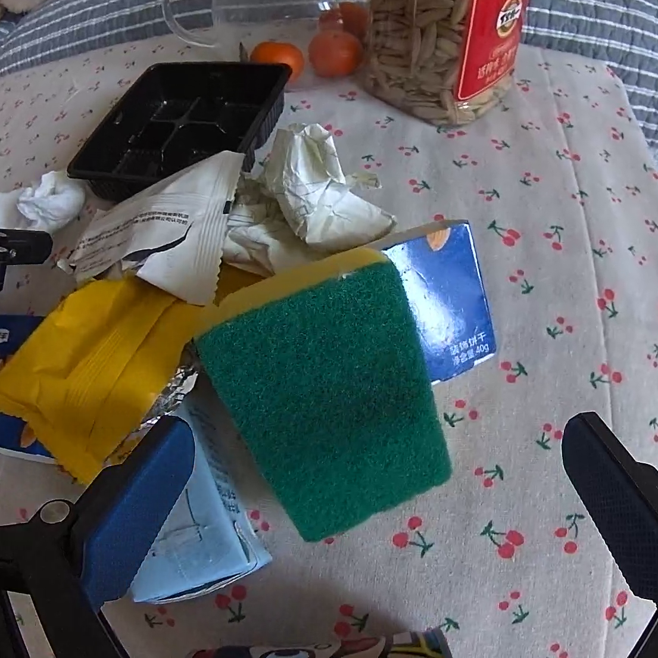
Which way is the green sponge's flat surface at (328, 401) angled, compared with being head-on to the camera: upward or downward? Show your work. Normal (right, down, forward): x=0.20, y=0.33, z=-0.92
Result: down
